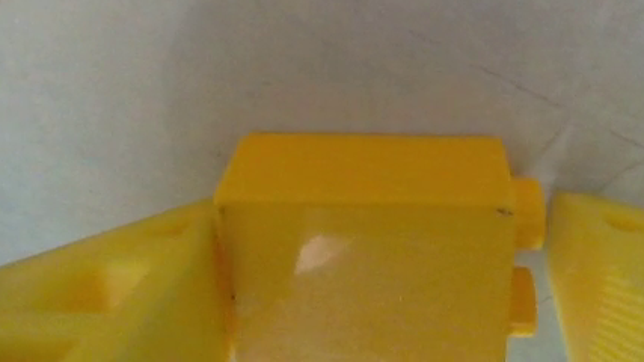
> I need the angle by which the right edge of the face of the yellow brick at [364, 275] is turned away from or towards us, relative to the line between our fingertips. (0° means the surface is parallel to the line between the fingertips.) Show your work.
Normal (right, down, forward): x=-0.14, y=0.55, z=-0.82
Line between the fingertips: x=0.99, y=0.01, z=-0.12
Result: Towards us by 2 deg
